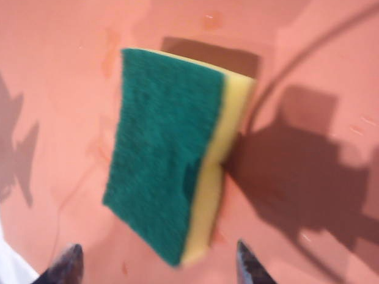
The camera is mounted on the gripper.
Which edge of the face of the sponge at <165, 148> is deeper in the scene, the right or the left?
left
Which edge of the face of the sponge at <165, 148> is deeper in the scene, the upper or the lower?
lower
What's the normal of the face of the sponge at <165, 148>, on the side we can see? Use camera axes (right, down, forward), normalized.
[-0.62, 0.10, -0.78]
